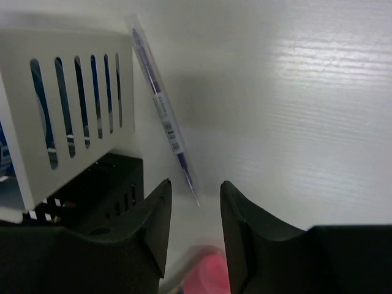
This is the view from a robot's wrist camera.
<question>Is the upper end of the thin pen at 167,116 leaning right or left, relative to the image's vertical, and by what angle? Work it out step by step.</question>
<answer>Ends: upper 130,15; lower 198,205
Result: 20 degrees left</answer>
